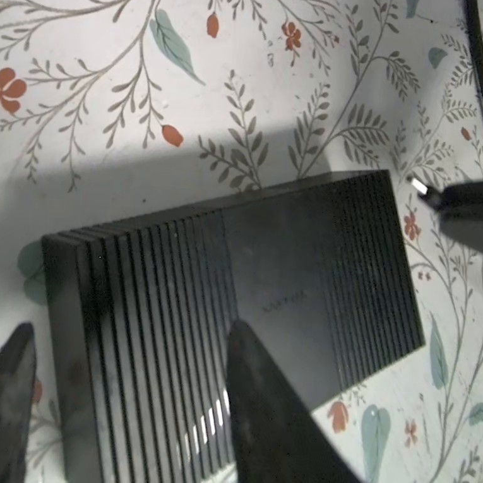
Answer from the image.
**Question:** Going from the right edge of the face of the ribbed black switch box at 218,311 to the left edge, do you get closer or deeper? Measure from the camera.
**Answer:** Closer.

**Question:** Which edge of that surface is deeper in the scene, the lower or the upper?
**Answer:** Lower.

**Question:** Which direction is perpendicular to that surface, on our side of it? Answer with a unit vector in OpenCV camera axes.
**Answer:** x=0.66, y=0.07, z=-0.75

